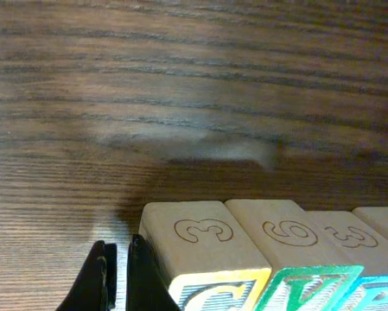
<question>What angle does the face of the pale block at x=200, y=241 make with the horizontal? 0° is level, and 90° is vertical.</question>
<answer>88°</answer>
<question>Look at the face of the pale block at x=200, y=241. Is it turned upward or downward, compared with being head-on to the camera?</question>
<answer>up</answer>
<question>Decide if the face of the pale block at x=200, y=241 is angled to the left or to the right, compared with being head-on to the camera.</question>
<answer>right</answer>
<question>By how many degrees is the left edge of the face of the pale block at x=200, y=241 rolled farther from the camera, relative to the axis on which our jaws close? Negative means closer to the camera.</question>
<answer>-3</answer>
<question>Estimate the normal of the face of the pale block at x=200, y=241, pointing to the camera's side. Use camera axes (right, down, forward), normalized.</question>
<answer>x=0.21, y=-0.86, z=-0.47</answer>
